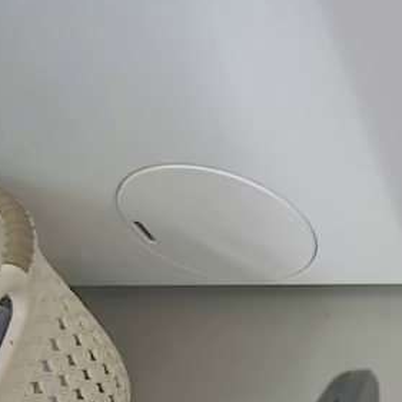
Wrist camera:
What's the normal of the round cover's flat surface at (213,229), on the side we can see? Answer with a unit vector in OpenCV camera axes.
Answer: x=-0.29, y=0.79, z=-0.55
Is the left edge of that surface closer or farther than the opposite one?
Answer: Farther
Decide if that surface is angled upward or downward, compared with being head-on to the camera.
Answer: Downward
